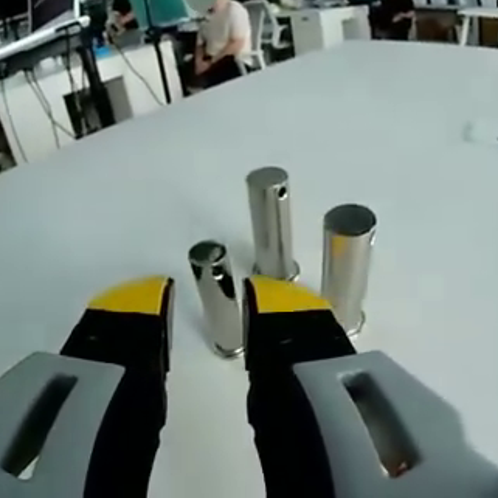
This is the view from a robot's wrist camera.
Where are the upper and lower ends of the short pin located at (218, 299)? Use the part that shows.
(206, 240) and (230, 358)
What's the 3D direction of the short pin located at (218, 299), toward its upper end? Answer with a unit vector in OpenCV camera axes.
(-0.10, -0.78, -0.62)
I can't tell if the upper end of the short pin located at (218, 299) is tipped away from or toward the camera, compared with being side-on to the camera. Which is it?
toward
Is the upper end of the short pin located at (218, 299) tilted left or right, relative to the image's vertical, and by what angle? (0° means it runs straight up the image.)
left by 11 degrees
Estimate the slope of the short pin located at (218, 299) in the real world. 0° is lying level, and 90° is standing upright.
87 degrees
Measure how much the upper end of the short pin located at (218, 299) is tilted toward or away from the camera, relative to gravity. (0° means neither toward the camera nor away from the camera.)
away by 3 degrees
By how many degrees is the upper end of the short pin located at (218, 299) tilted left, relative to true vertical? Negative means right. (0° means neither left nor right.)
-1
